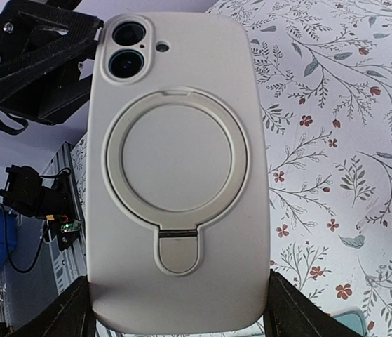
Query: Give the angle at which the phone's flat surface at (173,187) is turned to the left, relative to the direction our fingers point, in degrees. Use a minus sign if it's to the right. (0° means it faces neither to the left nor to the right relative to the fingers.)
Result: -2
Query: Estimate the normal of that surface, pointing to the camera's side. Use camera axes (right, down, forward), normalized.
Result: x=0.10, y=-0.14, z=-0.98
